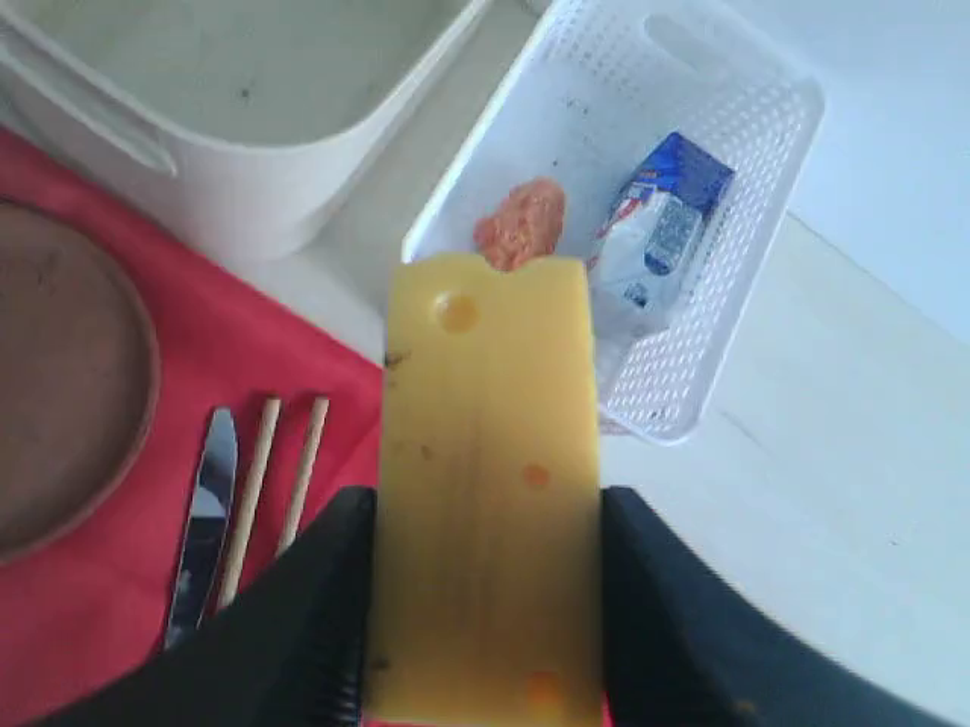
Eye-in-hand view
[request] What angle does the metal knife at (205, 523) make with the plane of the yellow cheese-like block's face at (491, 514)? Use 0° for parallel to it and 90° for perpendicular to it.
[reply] 5 degrees
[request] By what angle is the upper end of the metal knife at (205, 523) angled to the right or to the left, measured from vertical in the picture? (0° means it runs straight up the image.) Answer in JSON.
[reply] {"direction": "right", "degrees": 12}
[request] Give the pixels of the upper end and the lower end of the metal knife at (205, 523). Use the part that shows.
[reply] (229, 409) and (179, 649)
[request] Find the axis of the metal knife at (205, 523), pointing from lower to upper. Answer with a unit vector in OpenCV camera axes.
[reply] x=0.12, y=-0.97, z=0.20
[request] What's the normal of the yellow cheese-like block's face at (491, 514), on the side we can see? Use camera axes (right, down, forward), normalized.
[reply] x=0.01, y=-0.29, z=-0.96
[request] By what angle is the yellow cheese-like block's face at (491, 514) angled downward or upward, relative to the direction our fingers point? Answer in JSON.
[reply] {"direction": "up", "degrees": 40}
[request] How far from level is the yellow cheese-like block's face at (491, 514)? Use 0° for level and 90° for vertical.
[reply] 18 degrees
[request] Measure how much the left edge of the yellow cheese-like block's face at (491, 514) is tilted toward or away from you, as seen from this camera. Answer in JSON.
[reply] {"direction": "toward", "degrees": 1}
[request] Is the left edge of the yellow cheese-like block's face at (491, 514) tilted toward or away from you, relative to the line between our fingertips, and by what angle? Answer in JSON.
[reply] {"direction": "away", "degrees": 1}
